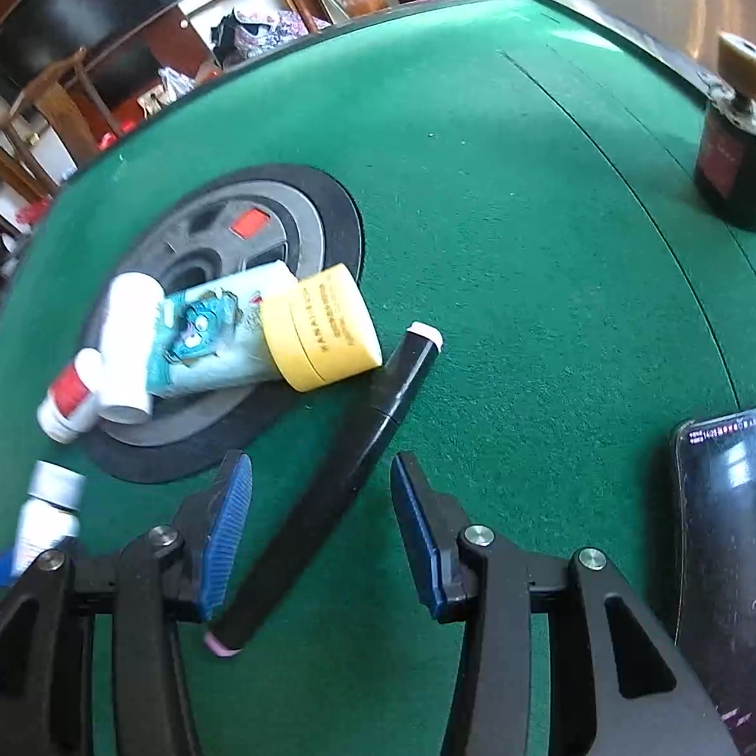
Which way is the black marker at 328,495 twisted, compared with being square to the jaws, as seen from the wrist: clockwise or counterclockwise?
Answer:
Clockwise
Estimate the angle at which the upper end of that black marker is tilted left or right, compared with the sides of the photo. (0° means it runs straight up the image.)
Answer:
Right by 33 deg
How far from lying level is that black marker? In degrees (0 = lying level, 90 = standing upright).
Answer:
3 deg
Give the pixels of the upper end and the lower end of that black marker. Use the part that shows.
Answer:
430,325 and 215,654
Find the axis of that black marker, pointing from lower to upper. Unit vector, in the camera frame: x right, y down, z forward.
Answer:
(0.51, -0.85, 0.17)
